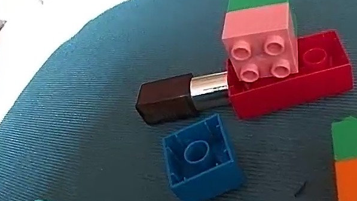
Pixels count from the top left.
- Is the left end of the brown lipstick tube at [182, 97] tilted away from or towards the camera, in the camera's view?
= away
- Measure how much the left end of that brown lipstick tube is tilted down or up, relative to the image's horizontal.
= down by 12°
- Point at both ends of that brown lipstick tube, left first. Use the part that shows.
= [135, 108] and [229, 87]
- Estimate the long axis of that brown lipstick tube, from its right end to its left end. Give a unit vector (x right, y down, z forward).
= x=-0.93, y=0.19, z=0.33
